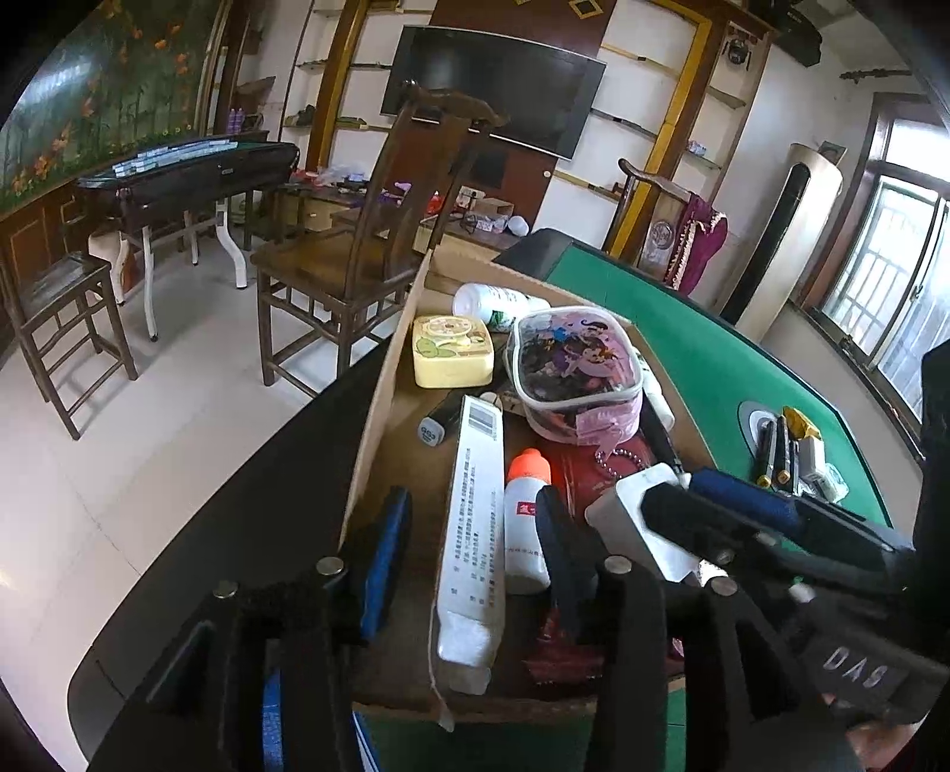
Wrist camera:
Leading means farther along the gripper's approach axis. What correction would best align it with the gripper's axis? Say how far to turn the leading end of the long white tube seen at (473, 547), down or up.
turn it 15 degrees down
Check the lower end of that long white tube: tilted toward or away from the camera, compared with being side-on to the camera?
toward the camera
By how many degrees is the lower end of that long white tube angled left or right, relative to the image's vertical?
5 degrees left
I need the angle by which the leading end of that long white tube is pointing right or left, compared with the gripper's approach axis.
5 degrees right
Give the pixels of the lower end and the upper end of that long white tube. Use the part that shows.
(459, 694) and (486, 397)
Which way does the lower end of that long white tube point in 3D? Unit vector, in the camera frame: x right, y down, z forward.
(-0.07, 0.48, -0.88)
